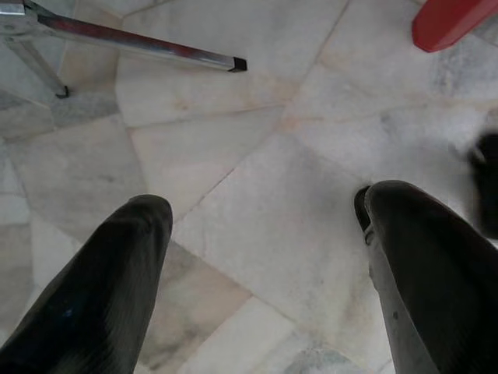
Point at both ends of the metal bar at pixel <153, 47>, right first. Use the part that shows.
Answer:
<246, 66> and <38, 22>
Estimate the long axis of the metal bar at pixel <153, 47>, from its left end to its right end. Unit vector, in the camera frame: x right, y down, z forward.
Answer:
(0.69, -0.12, 0.71)
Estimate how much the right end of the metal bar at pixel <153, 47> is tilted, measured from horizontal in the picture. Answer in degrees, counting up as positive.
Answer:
-12
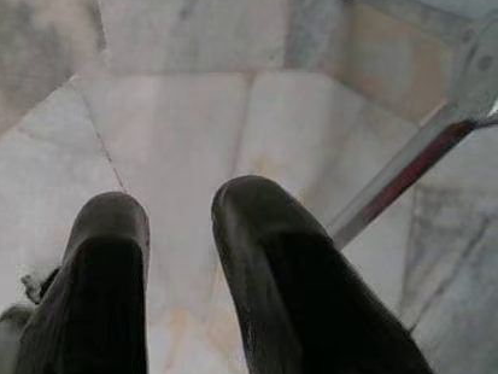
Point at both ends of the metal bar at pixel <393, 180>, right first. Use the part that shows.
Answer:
<465, 111> and <331, 241>
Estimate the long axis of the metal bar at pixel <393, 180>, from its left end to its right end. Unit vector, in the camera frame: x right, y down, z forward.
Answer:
(0.34, -0.57, -0.75)
